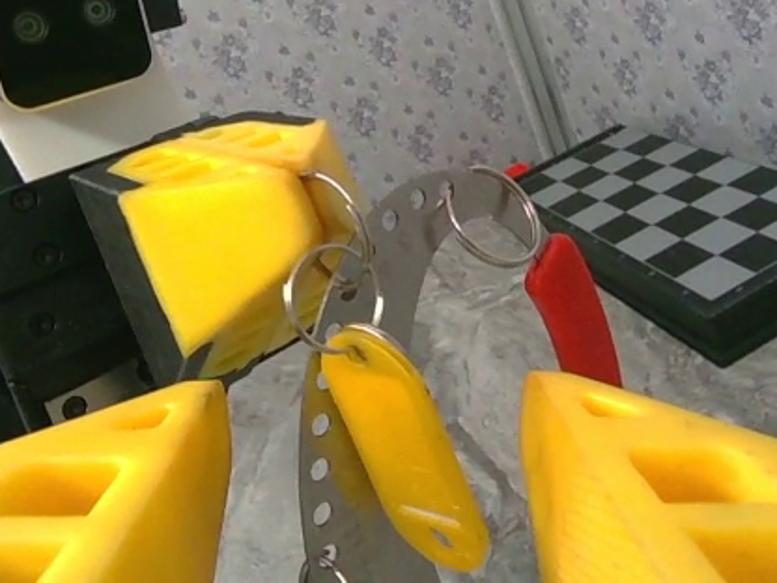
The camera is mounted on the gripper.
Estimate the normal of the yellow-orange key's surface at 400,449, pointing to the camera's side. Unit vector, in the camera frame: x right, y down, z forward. [-0.57, 0.31, -0.77]
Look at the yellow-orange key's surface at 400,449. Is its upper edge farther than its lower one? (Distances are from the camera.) No.
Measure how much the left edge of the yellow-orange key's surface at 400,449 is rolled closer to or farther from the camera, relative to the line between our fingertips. Farther from the camera by 36°.
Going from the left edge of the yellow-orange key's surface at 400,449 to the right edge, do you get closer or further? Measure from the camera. Closer.
